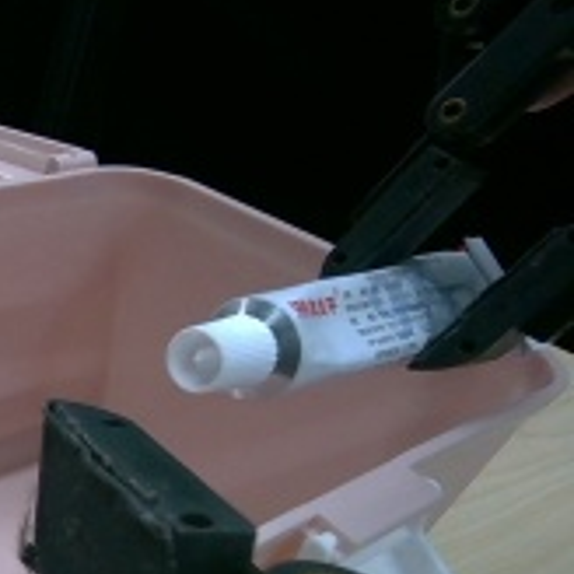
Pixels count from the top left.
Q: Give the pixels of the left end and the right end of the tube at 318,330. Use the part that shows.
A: 169,371 and 503,280
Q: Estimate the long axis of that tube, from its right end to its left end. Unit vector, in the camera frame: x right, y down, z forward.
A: x=-0.49, y=0.10, z=-0.86
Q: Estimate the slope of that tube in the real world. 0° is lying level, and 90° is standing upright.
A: 3 deg
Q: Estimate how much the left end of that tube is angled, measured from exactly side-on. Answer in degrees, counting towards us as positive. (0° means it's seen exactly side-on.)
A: 64
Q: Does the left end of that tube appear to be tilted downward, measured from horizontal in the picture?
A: yes
